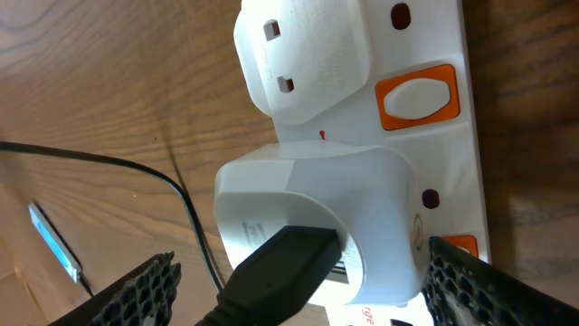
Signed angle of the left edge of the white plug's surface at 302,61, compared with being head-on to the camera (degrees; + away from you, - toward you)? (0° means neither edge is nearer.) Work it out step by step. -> Normal (right, down, forward): x=-0.53, y=0.35, z=-0.77
Result: 30
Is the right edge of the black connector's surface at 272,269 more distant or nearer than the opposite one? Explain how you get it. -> Normal (right, down, forward): x=-0.19, y=-0.95, z=-0.25
Result: nearer
